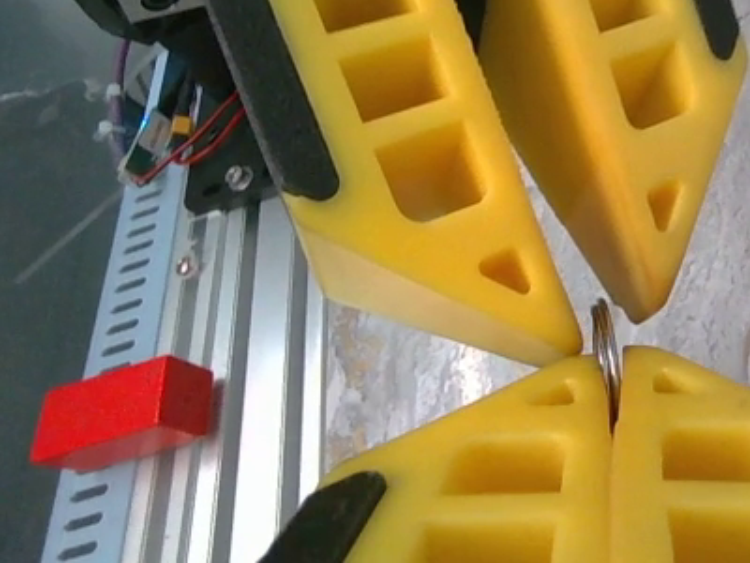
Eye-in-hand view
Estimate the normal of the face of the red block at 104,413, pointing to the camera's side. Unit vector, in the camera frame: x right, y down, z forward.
x=-0.45, y=-0.29, z=-0.85

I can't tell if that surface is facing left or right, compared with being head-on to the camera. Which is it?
left

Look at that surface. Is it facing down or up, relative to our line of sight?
up

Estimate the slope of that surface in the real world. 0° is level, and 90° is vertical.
6°

